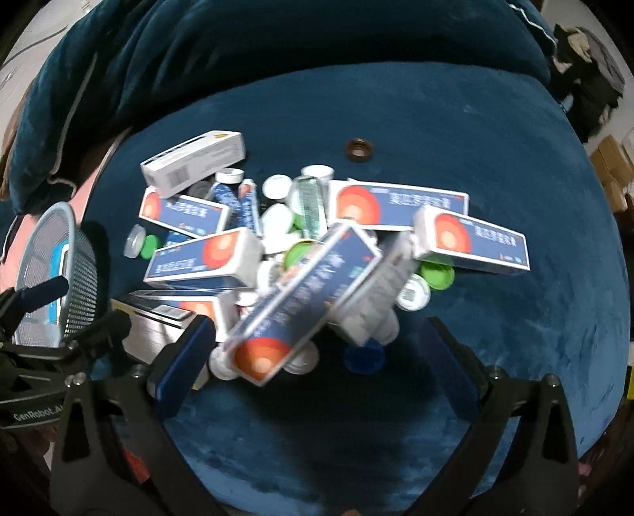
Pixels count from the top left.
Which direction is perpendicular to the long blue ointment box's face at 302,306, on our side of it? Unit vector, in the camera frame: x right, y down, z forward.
(0.23, 0.10, -0.97)
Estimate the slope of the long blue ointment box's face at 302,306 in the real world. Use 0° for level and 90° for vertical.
31 deg
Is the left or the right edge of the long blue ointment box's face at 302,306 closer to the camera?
left
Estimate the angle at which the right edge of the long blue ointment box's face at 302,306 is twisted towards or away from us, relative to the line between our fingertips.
away by 13 deg
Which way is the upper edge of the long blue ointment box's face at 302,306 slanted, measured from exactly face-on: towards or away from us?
towards
